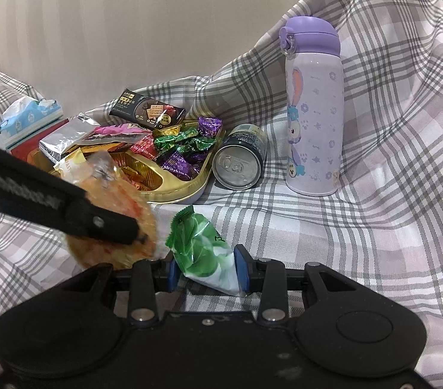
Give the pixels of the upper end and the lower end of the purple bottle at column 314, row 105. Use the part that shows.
column 306, row 16 and column 311, row 195
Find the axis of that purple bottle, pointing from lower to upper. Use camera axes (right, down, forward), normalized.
x=-0.08, y=-0.90, z=-0.44
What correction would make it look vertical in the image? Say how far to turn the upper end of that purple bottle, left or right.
turn it right by 2 degrees
